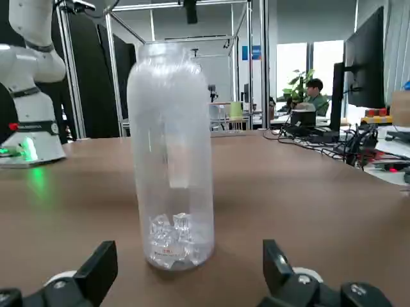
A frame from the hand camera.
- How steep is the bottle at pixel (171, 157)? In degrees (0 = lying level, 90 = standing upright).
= 87 deg
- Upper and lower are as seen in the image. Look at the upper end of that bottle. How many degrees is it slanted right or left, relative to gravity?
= Right by 3 deg
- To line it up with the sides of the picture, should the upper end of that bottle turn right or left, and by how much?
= Turn it right by 1 deg
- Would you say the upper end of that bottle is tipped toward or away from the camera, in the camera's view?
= Toward
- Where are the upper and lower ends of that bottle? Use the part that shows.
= (169, 43) and (175, 270)
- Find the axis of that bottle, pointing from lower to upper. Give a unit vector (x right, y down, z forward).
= (0.00, -0.98, -0.20)
